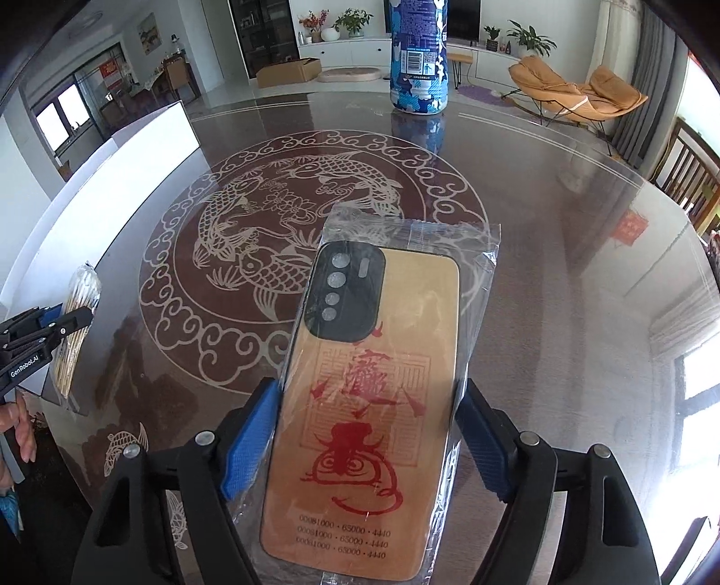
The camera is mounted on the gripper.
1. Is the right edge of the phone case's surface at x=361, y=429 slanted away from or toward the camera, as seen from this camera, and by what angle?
2° toward the camera.
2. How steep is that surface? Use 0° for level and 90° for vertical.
5°.
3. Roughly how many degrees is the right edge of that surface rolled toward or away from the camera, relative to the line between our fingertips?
2° toward the camera.
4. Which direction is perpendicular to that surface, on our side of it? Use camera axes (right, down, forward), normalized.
[-0.04, -0.47, -0.88]
